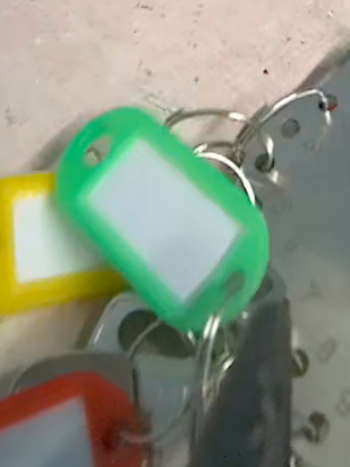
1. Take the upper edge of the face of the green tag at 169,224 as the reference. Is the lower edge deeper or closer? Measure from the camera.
Closer
